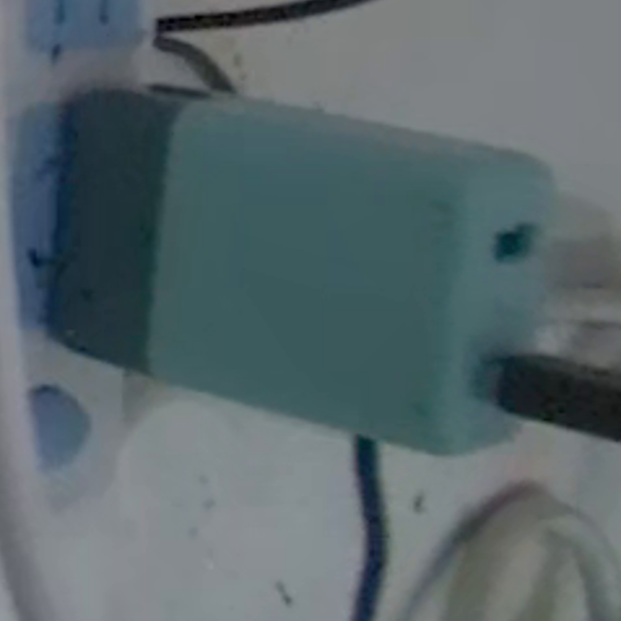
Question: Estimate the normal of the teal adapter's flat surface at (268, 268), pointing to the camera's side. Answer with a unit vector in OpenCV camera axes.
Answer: x=-0.34, y=0.14, z=-0.93

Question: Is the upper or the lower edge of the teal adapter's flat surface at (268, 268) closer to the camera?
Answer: the upper edge

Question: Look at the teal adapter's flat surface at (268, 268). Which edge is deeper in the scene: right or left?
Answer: the left edge

